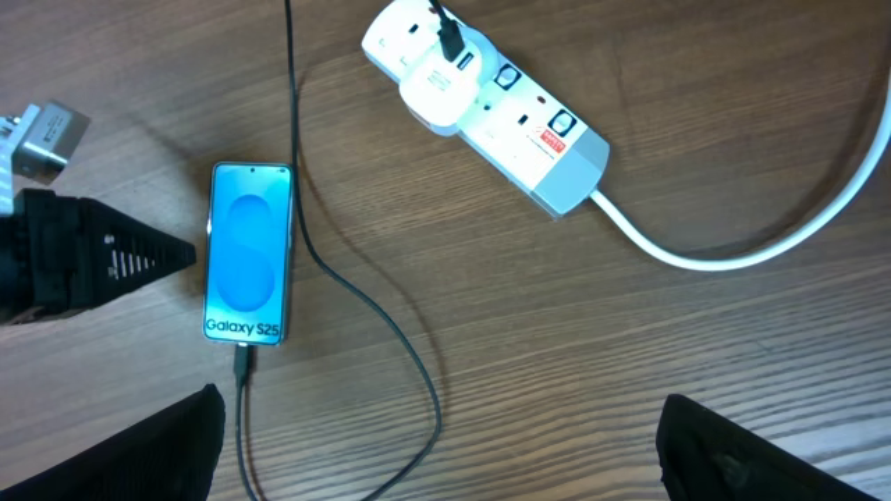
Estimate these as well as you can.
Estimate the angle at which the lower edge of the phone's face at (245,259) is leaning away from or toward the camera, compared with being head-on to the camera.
1 deg toward the camera
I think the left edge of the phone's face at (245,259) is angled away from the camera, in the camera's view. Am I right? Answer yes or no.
Yes
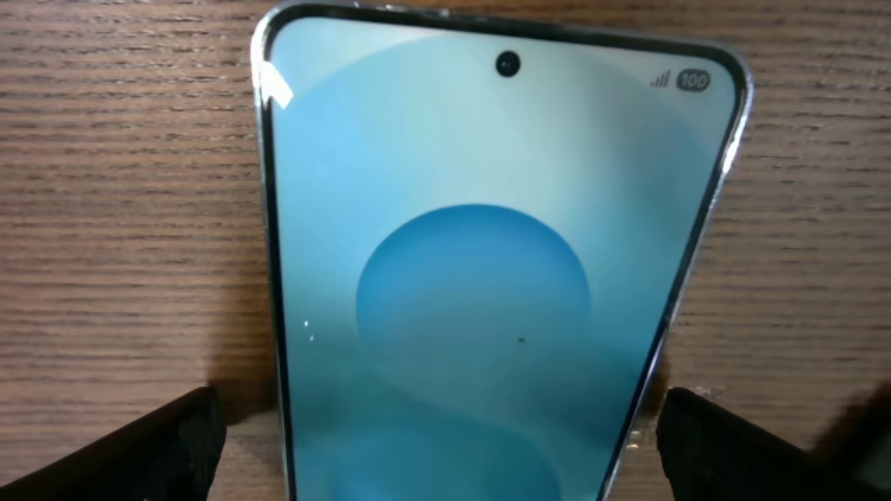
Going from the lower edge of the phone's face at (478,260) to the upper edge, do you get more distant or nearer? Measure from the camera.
Nearer
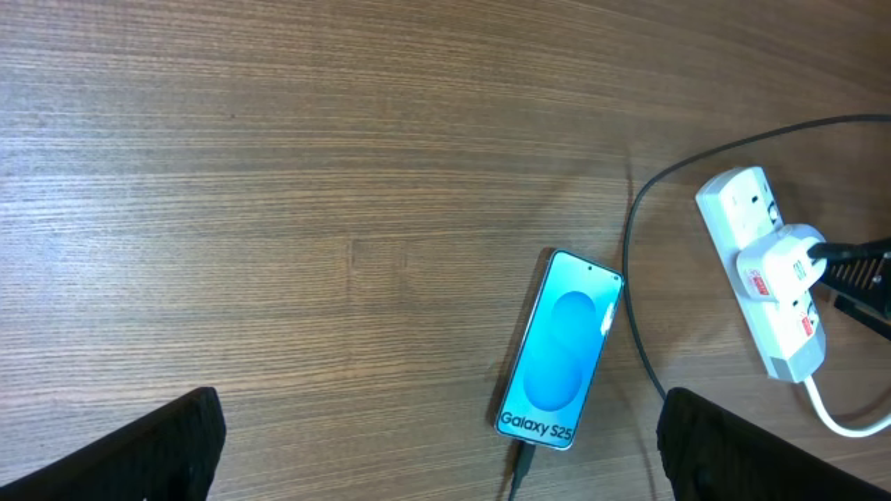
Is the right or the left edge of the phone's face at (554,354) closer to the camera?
The left edge
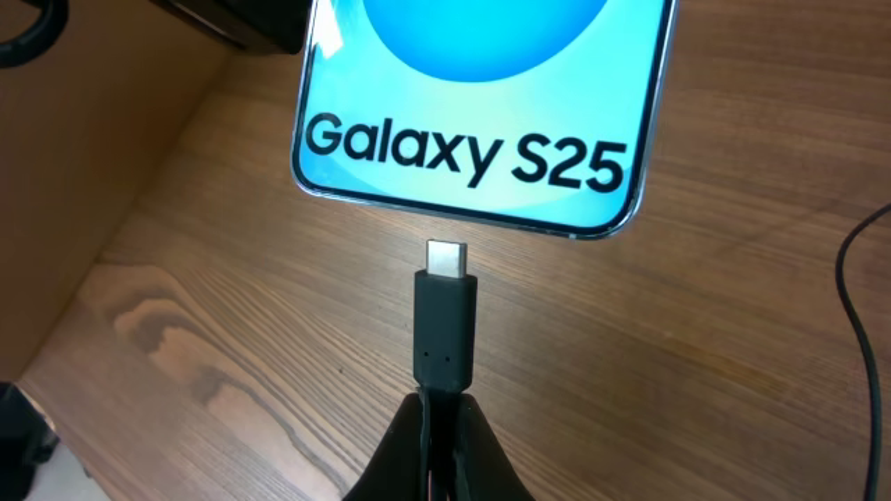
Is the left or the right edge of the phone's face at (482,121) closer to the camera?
The right edge
